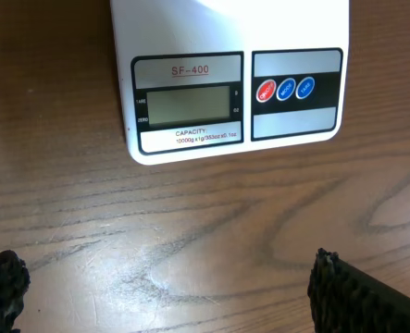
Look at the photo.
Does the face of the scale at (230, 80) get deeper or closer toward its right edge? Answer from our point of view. deeper
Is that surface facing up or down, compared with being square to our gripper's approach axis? up
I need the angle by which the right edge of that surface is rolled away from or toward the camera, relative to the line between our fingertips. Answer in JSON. {"direction": "away", "degrees": 16}
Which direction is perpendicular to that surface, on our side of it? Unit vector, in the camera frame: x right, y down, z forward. (0.37, 0.26, -0.89)
